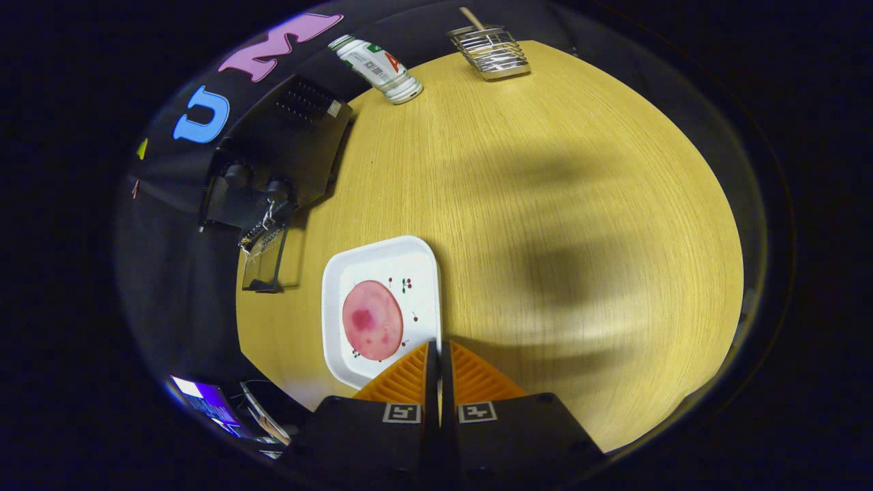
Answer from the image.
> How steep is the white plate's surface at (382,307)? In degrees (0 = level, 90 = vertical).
1°
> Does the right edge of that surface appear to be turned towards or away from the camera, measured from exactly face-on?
Towards
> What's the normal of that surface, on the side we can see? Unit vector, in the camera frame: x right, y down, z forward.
x=-0.45, y=-0.27, z=-0.85
